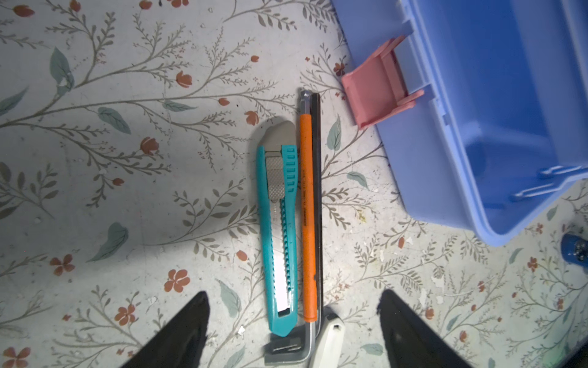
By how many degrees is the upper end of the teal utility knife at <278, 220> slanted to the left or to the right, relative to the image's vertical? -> Left by 2 deg
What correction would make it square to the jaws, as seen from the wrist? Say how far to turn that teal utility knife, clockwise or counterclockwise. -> Turn it CW by 2 deg
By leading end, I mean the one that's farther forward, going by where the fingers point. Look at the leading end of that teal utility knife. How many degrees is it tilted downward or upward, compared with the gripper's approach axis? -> Up by 65 deg
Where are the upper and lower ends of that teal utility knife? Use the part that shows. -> <274, 121> and <283, 336>
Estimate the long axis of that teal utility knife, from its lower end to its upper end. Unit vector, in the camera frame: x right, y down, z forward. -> x=-0.04, y=-1.00, z=-0.04
